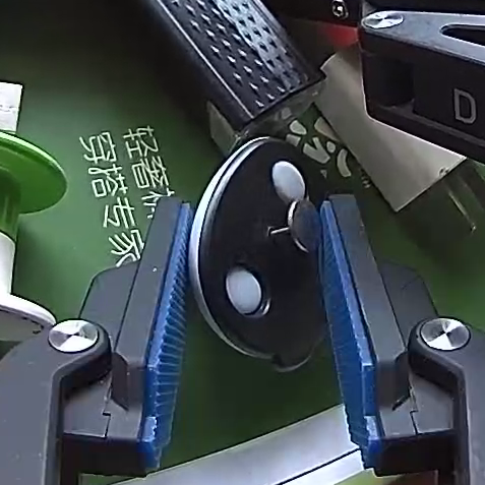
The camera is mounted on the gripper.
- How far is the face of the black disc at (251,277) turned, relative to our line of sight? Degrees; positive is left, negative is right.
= -39
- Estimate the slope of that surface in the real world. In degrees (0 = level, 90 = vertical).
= 23 degrees
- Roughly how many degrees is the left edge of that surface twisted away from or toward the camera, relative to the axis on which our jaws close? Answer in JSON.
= {"direction": "toward", "degrees": 38}
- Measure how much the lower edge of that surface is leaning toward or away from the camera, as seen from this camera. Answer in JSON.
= {"direction": "toward", "degrees": 6}
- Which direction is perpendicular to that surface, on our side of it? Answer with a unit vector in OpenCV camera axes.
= (0.62, -0.12, -0.77)
